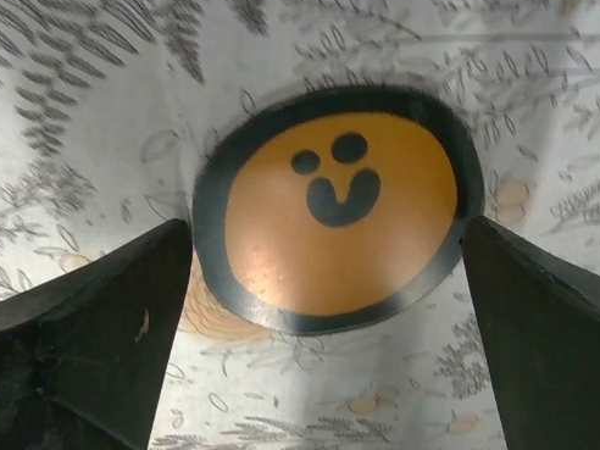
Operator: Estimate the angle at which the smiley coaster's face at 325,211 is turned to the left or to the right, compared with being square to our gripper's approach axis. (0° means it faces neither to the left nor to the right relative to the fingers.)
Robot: Right by 5 degrees.
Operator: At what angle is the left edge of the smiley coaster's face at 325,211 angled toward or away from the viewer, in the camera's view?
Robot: Toward by 5 degrees.
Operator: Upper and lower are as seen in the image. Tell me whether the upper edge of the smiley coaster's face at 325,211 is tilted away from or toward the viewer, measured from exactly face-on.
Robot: Toward.
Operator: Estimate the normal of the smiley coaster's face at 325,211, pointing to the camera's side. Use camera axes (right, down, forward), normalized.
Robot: x=0.03, y=0.60, z=-0.80
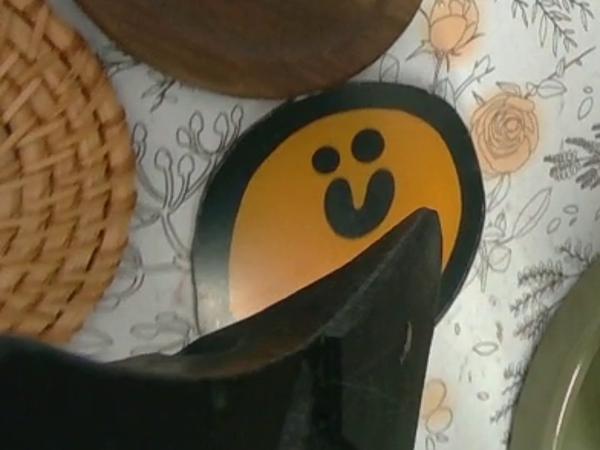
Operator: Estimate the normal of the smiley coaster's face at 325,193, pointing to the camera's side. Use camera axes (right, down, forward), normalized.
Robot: x=0.31, y=0.28, z=-0.91
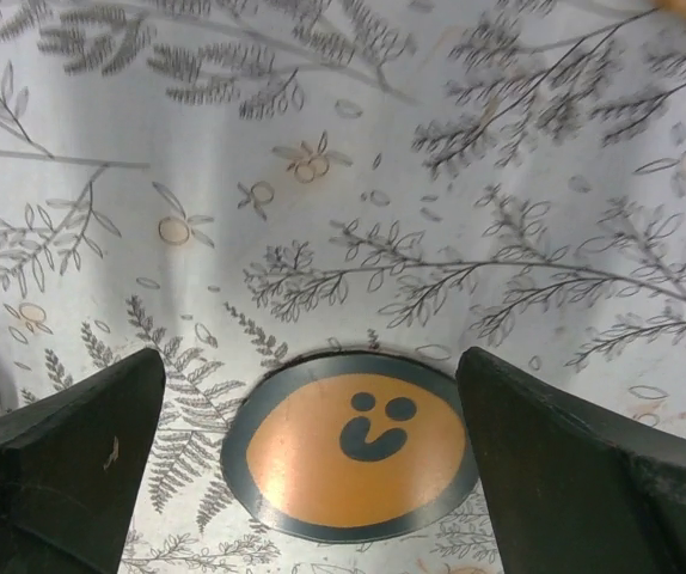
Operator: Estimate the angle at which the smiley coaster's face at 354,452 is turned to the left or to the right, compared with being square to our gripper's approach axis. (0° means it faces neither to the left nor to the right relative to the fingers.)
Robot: Left by 4 degrees.
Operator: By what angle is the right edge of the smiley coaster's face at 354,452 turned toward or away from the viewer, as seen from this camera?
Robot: Toward by 1 degree.
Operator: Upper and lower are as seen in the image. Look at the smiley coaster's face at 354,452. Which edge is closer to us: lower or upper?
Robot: Upper.
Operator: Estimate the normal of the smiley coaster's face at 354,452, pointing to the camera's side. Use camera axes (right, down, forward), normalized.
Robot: x=-0.02, y=0.45, z=-0.89
